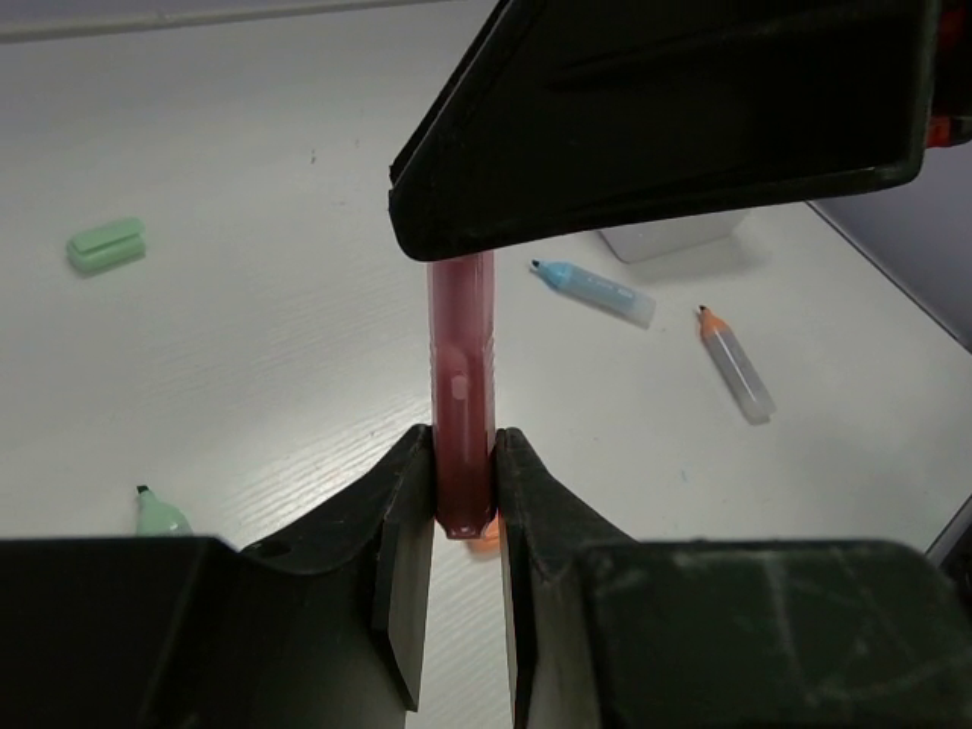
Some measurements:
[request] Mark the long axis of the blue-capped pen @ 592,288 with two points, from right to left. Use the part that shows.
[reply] 654,313 and 531,264
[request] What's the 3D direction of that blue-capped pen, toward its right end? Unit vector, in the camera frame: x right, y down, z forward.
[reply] (0.93, 0.37, 0.03)
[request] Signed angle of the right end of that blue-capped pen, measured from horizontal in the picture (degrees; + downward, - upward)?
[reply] 22
